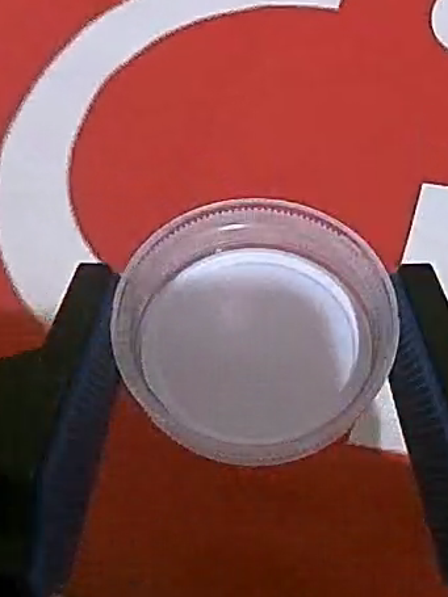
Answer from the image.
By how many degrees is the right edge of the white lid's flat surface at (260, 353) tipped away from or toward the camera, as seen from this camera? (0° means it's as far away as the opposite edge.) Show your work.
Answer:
Normal (right, down, forward): [-0.12, -0.36, -0.93]
Result: toward the camera by 5 degrees
